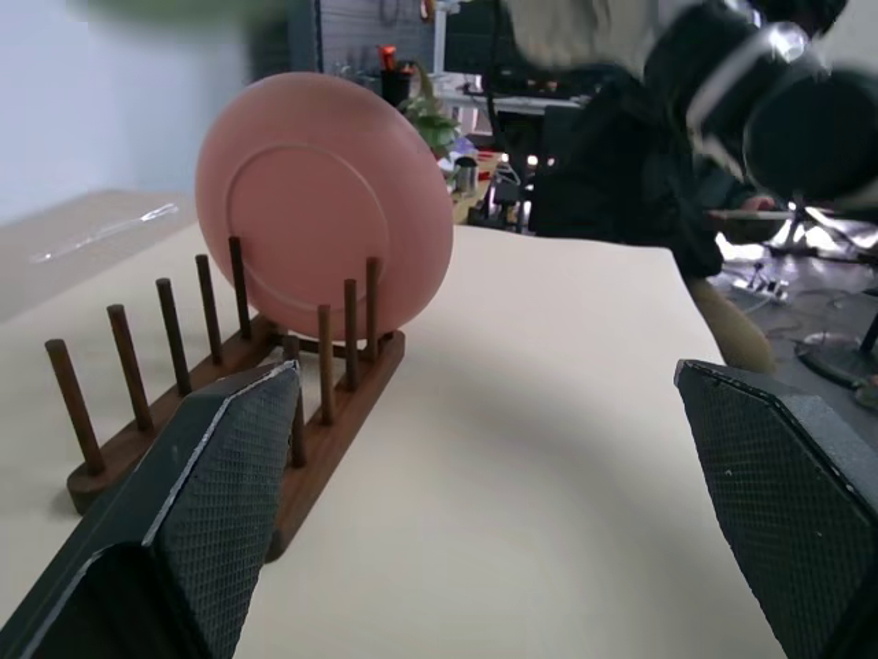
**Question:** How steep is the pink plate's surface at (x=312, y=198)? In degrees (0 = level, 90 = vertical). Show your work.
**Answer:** Normal (right, down, forward): x=-0.21, y=0.45, z=-0.87
Up: x=0.06, y=-0.88, z=-0.48
Result: 90°.

